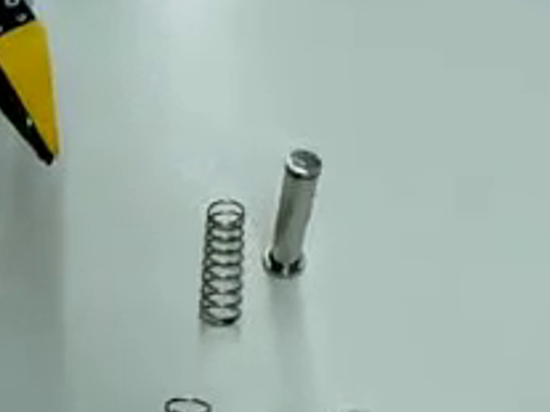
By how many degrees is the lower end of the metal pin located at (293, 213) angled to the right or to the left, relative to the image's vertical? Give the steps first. Ends: lower (280, 277); upper (305, 149)
Result: 11 degrees to the left.
